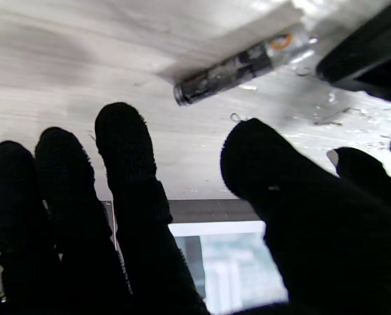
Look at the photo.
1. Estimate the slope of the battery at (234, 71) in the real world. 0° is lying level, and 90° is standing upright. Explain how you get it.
Ends: right (311, 35); left (175, 98)
Axis, left to right (right, down, forward): [0.87, -0.24, -0.42]
Up: [0.16, 0.95, -0.26]
Result: 2 deg
